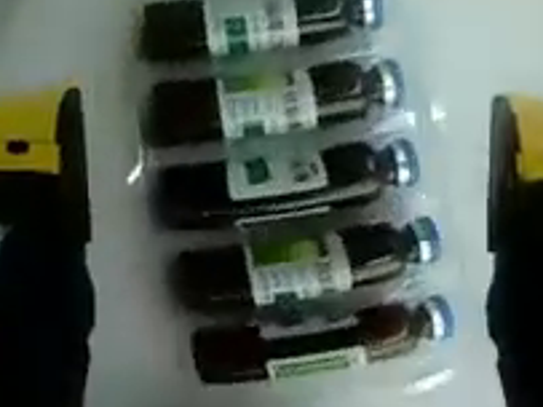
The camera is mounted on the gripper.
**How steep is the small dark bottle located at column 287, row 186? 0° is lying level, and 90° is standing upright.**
5°

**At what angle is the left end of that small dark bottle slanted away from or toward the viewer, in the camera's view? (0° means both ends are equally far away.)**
away by 2°

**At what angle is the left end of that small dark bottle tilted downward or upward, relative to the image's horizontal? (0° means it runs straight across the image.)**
down by 9°

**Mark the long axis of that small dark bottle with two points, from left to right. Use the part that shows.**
column 155, row 201 and column 417, row 158

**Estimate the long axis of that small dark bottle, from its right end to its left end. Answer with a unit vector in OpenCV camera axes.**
[-0.98, 0.17, 0.07]

